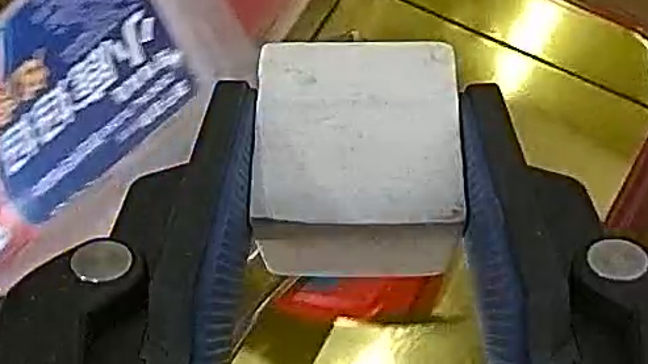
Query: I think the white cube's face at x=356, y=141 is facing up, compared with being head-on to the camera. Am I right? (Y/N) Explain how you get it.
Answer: Normal (right, down, forward): [-0.09, -0.30, -0.95]
Result: Y
